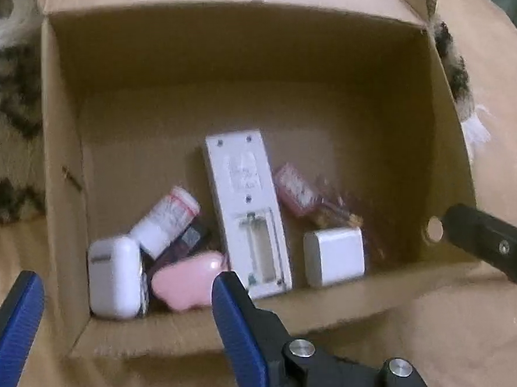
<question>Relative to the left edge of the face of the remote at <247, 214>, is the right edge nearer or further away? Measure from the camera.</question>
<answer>further away</answer>
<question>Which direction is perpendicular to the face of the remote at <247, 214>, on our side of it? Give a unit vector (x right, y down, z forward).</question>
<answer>[0.34, -0.17, -0.93]</answer>
